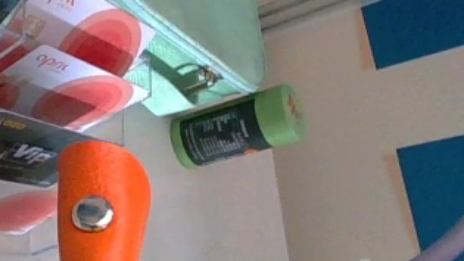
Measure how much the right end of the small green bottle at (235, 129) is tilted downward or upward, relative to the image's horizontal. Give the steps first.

Ends: right (300, 110); left (173, 147)
Result: 16 degrees up

